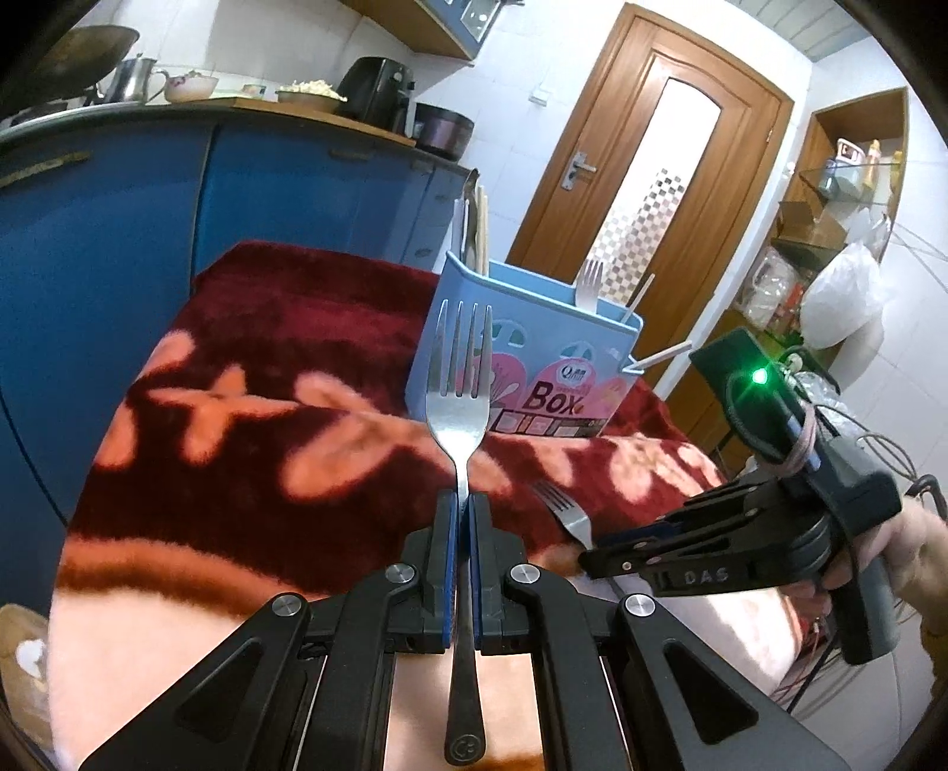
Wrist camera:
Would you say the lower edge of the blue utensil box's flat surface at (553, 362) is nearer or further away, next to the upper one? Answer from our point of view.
Further away
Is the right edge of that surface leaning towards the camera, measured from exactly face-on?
No
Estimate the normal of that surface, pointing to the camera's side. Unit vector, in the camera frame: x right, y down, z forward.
x=0.27, y=0.58, z=-0.77
